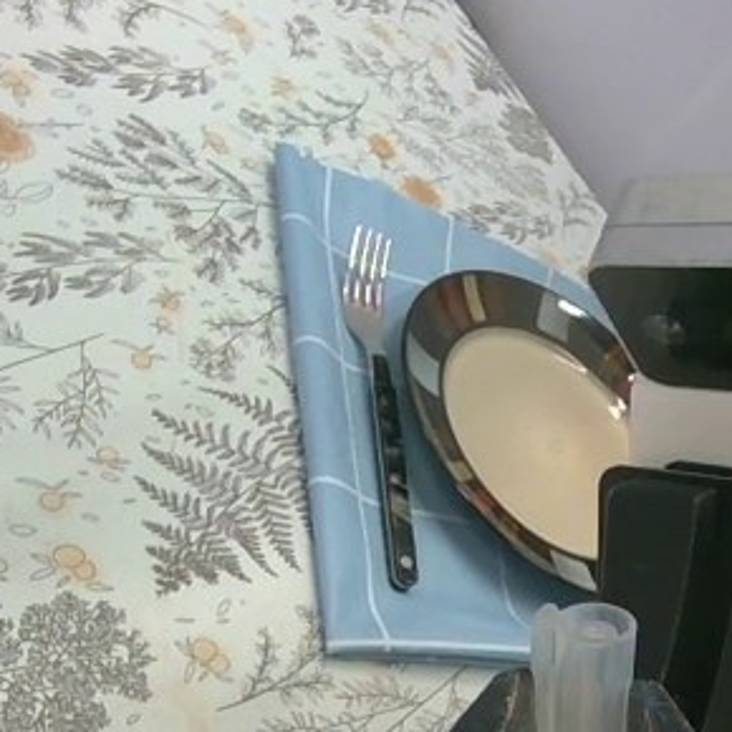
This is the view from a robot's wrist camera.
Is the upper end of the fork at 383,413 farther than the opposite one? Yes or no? Yes.
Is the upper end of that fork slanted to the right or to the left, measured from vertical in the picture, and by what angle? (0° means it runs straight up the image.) 8° to the left.
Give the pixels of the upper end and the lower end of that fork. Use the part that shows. 355,226 and 409,589
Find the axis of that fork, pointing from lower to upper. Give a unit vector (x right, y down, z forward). (-0.09, -0.75, 0.65)
